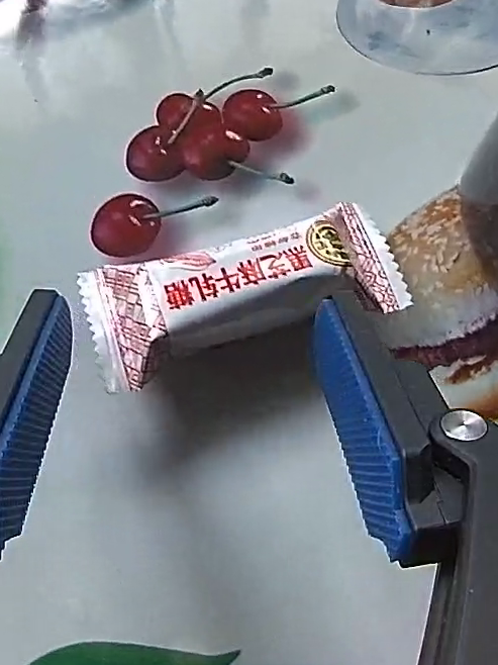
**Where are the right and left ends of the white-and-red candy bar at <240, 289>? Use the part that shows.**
<393, 234> and <86, 338>

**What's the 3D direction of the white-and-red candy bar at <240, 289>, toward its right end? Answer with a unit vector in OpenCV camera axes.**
x=0.91, y=-0.33, z=0.25

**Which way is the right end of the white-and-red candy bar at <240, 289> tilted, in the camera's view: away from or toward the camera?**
away from the camera

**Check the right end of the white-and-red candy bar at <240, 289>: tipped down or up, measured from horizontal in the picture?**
up

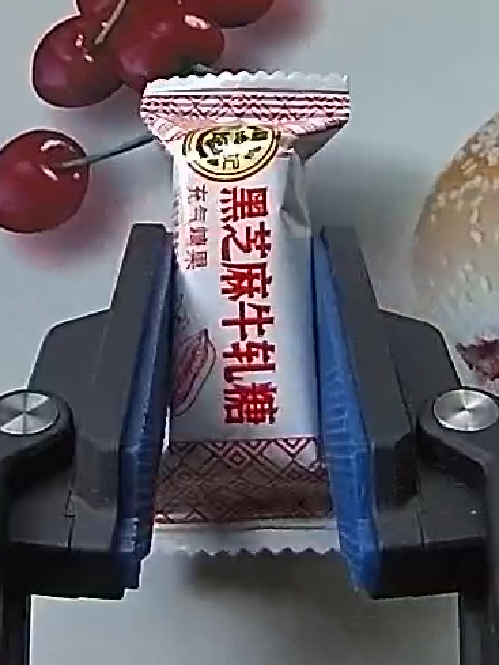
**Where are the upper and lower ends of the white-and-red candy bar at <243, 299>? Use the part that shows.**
<235, 73> and <250, 523>

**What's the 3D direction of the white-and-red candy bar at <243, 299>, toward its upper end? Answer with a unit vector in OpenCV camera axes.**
x=-0.03, y=-0.97, z=0.23

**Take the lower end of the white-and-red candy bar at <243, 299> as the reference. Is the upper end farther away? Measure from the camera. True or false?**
true

